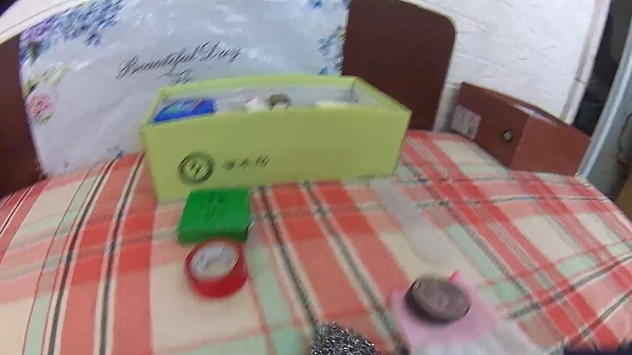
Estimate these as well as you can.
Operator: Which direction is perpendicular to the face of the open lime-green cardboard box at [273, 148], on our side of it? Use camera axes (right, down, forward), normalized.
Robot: [0.30, 0.52, -0.80]
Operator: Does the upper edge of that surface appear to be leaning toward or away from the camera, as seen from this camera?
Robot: toward the camera
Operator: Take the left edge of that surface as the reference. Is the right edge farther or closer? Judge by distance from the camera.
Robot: farther
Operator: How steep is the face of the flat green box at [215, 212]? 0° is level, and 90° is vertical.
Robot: 4°
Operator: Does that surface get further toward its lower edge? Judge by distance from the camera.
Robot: no
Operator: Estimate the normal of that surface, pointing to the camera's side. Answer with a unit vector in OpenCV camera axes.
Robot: [0.07, -0.83, -0.55]
